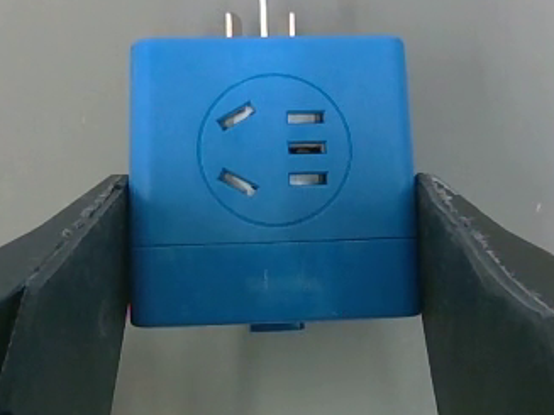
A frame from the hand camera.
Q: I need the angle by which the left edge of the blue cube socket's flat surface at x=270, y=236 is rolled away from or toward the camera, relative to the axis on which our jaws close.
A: 4° toward the camera
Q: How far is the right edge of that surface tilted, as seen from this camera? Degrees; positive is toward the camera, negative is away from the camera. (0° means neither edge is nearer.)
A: -3
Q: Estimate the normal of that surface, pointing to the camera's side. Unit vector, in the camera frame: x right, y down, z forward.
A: x=0.06, y=-0.03, z=-1.00
